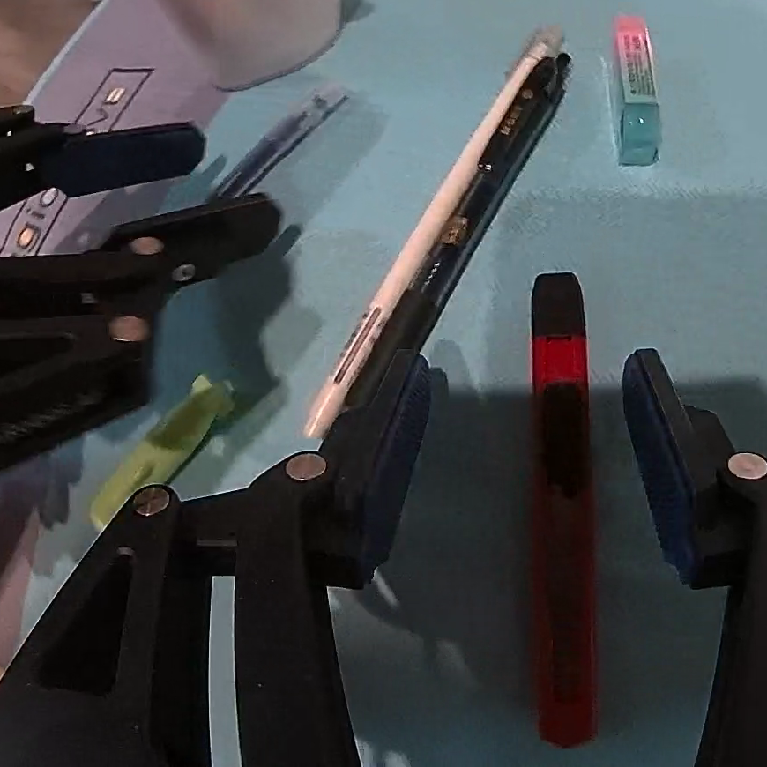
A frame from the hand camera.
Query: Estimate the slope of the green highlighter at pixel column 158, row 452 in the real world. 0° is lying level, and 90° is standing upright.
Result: 5 degrees
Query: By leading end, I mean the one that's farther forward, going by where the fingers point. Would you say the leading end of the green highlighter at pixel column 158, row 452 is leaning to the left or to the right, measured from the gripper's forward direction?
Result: To the right
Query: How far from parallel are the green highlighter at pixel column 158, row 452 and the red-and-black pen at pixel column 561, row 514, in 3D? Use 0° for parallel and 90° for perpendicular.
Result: 45 degrees
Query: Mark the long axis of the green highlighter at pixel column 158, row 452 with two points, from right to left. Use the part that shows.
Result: column 231, row 385 and column 89, row 520
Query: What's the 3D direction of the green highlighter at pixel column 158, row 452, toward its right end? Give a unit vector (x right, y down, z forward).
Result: (0.74, -0.67, -0.01)
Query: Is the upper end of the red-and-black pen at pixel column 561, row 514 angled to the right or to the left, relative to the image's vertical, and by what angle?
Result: 1 degree to the left
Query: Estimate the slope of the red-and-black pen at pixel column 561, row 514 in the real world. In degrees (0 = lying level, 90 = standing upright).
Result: 0 degrees
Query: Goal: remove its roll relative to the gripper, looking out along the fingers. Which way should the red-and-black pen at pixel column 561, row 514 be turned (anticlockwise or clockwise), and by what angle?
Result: Turn it 1 degree clockwise
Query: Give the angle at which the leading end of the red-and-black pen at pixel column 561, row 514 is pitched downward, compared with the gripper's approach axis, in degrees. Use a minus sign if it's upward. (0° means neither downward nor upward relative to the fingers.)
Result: -46
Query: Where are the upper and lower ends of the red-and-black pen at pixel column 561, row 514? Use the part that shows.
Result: column 553, row 273 and column 566, row 747
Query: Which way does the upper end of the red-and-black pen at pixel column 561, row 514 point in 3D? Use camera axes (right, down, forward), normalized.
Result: (0.07, -0.98, 0.20)
